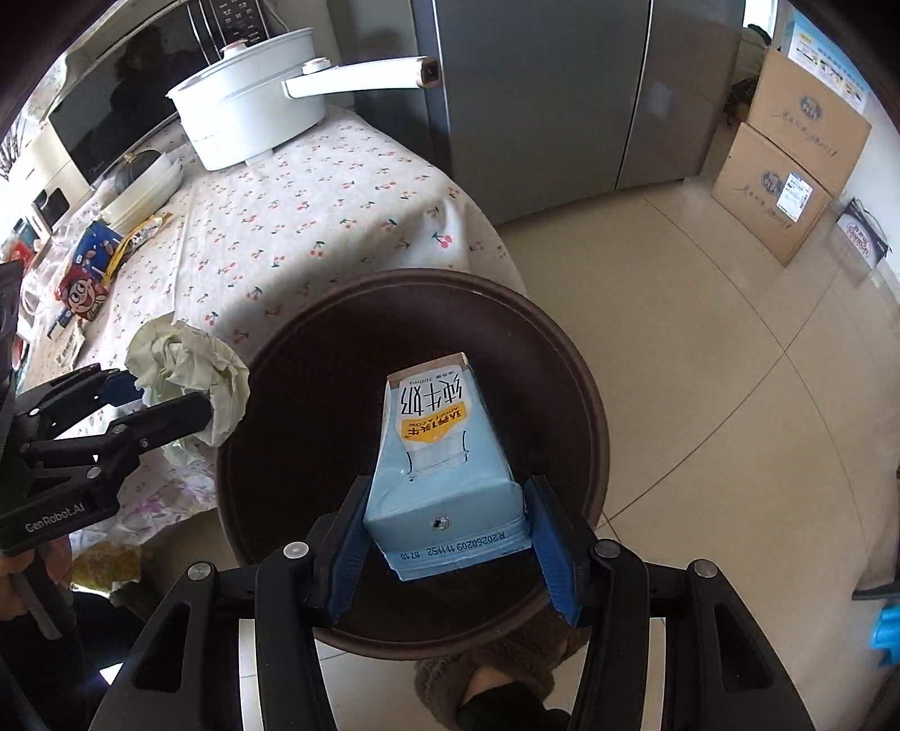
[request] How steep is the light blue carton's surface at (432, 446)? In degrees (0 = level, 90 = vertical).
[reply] 41 deg
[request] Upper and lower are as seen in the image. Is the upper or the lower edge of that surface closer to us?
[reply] The lower edge
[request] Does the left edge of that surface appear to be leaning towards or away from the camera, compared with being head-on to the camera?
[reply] Away from the camera
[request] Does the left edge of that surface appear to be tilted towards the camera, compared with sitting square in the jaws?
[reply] No
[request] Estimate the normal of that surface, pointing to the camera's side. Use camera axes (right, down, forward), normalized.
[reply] [-0.28, -0.88, -0.38]
